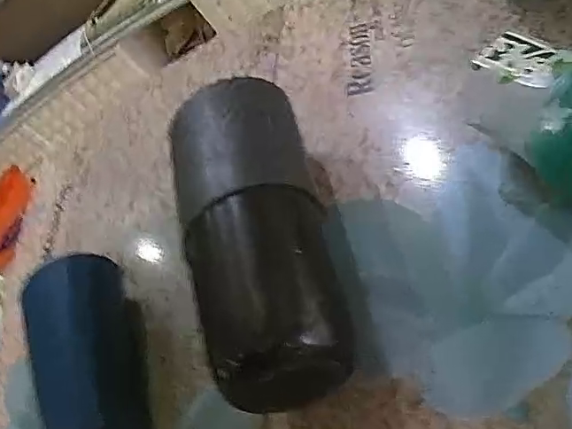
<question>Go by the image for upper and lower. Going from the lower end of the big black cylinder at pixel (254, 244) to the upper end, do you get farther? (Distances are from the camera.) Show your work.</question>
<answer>Ends: upper (232, 78); lower (287, 410)
Axis, lower to upper (right, down, forward): (-0.18, -0.79, 0.58)
Result: Yes.</answer>
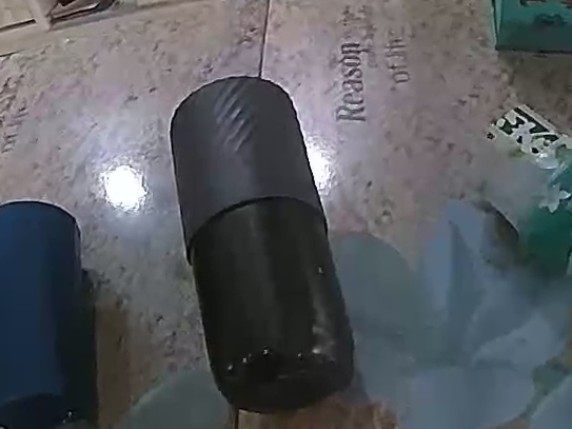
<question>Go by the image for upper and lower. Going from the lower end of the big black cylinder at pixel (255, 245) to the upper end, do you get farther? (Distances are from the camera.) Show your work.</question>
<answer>Ends: upper (221, 79); lower (294, 410)
Axis, lower to upper (right, down, forward): (-0.21, -0.82, 0.53)
Result: Yes.</answer>
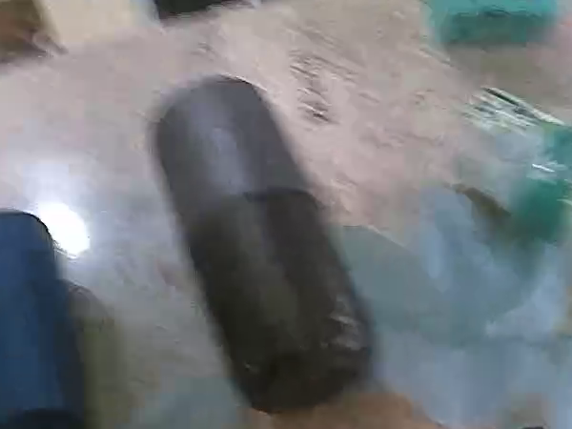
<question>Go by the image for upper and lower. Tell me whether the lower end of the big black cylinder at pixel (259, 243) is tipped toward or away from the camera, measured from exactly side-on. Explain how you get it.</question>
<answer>Ends: lower (321, 402); upper (196, 84)
Axis, upper to lower (right, down, forward): (0.34, 0.77, -0.54)
Result: Toward.</answer>
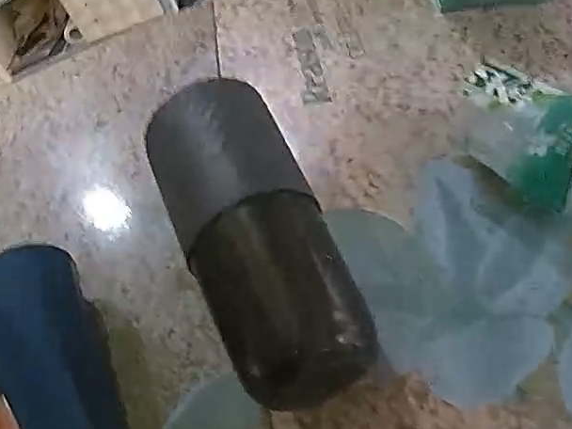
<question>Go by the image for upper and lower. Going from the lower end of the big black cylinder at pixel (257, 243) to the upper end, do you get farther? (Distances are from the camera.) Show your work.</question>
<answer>Ends: upper (195, 81); lower (324, 404)
Axis, lower to upper (right, down, forward): (-0.35, -0.80, 0.49)
Result: Yes.</answer>
